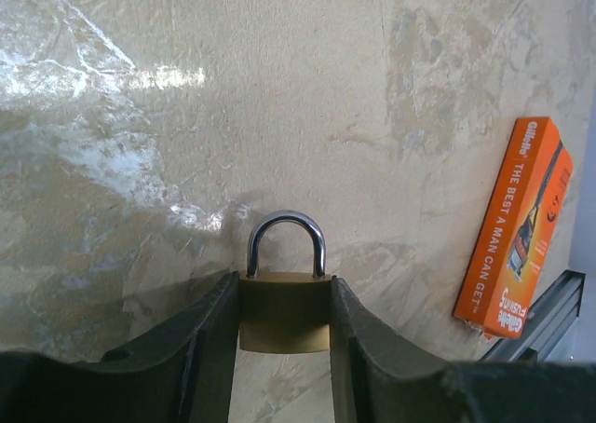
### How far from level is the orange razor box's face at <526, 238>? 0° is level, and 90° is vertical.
1°

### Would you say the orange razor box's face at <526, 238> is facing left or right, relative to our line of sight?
Right

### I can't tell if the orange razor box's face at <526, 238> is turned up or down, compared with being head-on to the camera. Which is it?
Down

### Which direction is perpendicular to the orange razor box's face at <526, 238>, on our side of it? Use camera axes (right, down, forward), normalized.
x=0.62, y=0.16, z=-0.76

